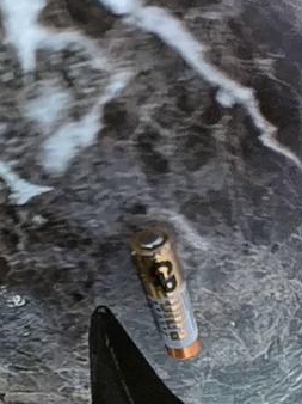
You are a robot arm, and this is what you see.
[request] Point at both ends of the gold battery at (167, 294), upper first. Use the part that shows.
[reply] (144, 230) and (189, 359)
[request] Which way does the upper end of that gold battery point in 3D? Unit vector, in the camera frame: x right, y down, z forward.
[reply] x=-0.31, y=-0.82, z=-0.49
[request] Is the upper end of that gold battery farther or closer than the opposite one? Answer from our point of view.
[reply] Closer.
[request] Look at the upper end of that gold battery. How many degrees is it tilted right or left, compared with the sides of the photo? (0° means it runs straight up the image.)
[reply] 20° left.
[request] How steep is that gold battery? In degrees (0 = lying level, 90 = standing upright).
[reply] 2°.
